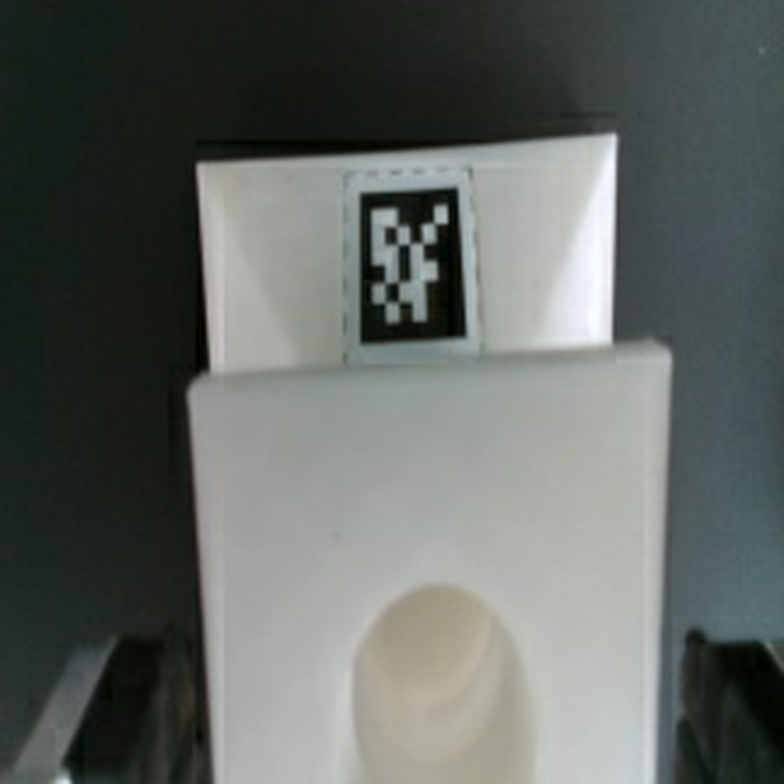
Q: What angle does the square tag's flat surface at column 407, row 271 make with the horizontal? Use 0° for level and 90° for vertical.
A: 22 degrees
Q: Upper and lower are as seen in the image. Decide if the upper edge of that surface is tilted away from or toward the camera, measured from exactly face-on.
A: Away
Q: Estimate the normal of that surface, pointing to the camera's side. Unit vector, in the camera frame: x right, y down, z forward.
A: x=-0.02, y=-0.16, z=-0.99
